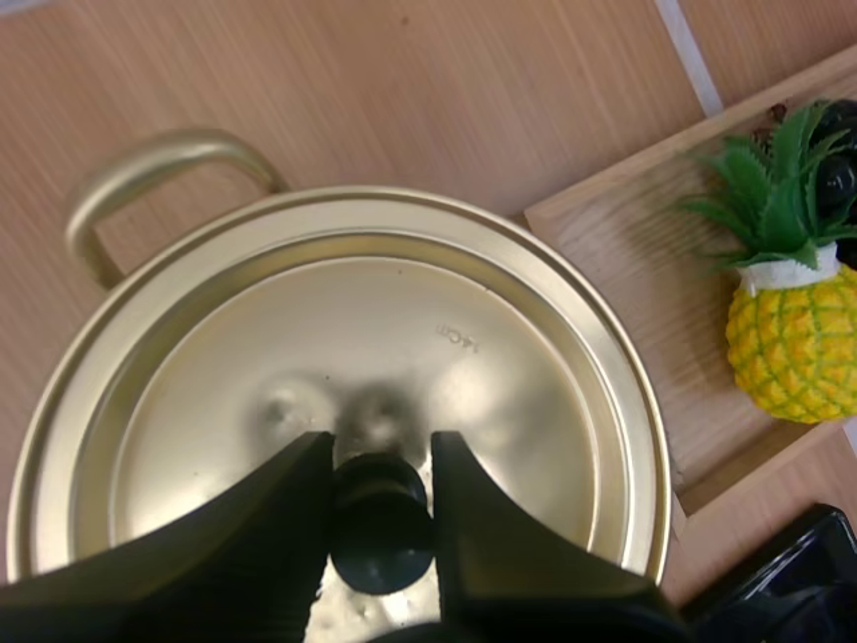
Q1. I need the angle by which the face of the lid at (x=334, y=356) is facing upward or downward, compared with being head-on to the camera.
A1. 5° downward

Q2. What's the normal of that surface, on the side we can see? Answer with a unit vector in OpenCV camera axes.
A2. [0.17, 0.02, -0.99]

